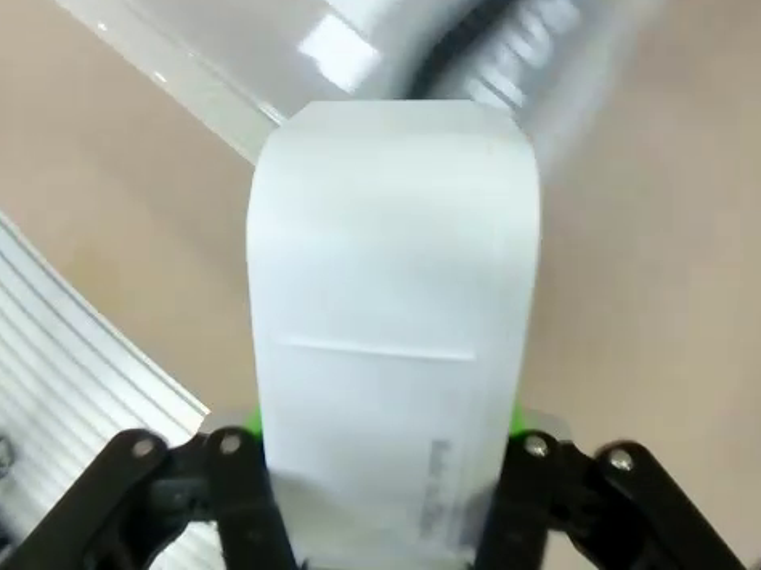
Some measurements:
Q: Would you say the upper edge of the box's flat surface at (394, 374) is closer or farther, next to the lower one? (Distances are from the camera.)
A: closer
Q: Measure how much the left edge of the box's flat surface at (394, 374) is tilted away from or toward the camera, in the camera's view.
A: 4 deg away from the camera
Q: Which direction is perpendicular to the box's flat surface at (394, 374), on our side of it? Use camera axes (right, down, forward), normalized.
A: (-0.08, 0.40, -0.91)
